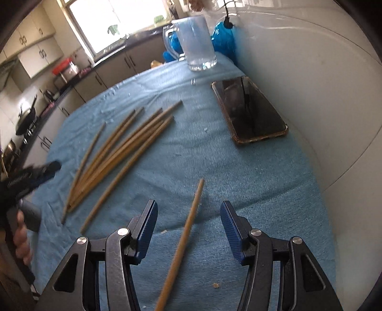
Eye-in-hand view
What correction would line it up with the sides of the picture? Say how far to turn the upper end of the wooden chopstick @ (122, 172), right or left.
Turn it 39 degrees left.
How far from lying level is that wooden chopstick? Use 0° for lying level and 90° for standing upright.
0 degrees.
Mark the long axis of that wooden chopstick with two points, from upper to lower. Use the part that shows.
(172, 116) and (80, 232)
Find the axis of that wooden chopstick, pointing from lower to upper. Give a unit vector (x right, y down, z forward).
(0.59, -0.74, 0.33)
